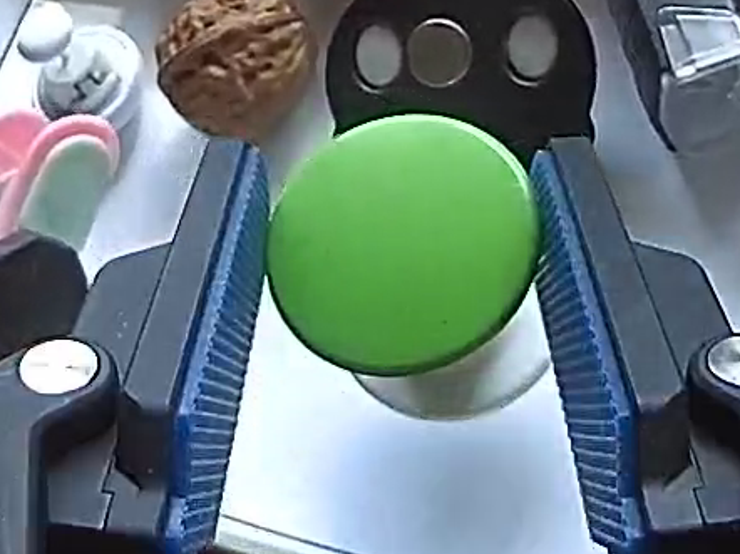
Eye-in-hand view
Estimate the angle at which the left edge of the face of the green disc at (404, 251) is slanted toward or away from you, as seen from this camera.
11° away from me

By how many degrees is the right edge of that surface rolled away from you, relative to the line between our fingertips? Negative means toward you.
-12

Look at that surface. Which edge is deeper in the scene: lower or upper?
The upper edge

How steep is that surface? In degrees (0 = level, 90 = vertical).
13°

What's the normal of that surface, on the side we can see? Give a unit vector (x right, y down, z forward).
x=-0.21, y=-0.29, z=-0.93

